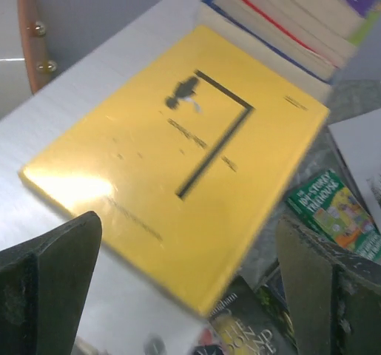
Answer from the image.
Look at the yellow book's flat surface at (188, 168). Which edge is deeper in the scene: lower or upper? Upper
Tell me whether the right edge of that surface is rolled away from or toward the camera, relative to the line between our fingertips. Away
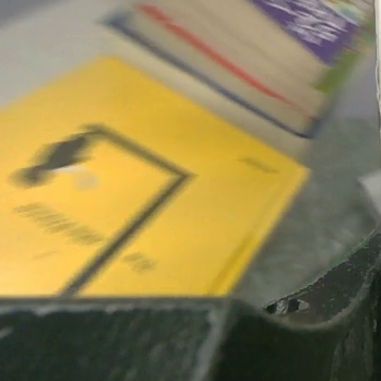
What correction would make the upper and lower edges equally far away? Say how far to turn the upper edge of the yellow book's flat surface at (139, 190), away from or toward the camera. Turn it 37 deg toward the camera
